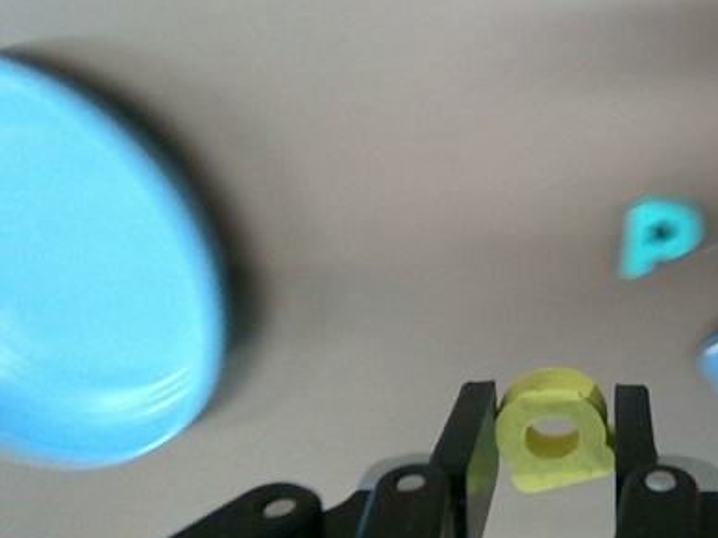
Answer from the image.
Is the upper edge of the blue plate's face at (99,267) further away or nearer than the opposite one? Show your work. Normal (right, down, forward): (-0.45, 0.44, -0.78)
Result: Nearer
